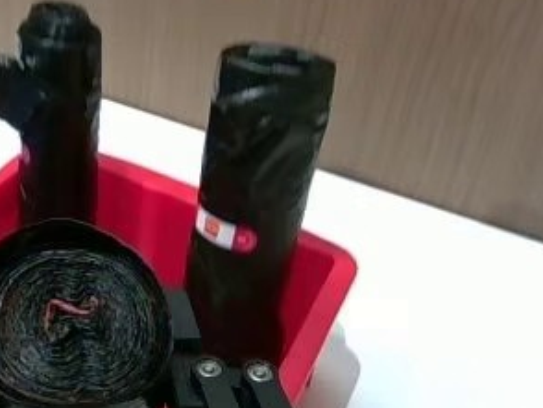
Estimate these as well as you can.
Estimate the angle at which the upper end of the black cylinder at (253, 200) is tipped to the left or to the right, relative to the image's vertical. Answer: Right by 12 deg
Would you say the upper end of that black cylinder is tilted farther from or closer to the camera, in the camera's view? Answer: Closer
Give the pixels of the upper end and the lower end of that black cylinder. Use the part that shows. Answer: (285, 46) and (219, 359)
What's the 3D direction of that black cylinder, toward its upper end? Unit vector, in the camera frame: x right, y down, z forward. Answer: x=0.20, y=-0.85, z=-0.49
